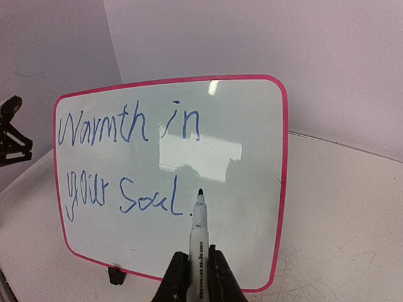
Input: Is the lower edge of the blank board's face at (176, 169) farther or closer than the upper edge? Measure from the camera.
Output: farther
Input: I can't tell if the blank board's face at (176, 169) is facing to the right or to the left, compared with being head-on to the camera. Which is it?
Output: left
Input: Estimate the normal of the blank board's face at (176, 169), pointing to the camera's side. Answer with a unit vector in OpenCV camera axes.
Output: (-0.21, 0.10, -0.97)
